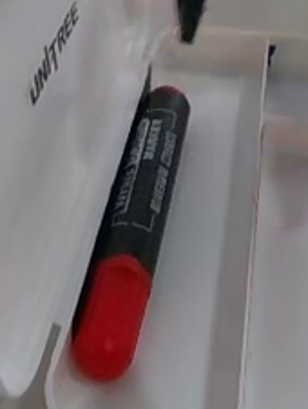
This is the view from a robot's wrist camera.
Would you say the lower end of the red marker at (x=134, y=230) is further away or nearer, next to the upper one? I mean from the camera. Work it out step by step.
Ends: lower (x=98, y=380); upper (x=168, y=86)
Axis, upper to lower (right, down, forward): [-0.15, 0.70, -0.70]
Result: nearer

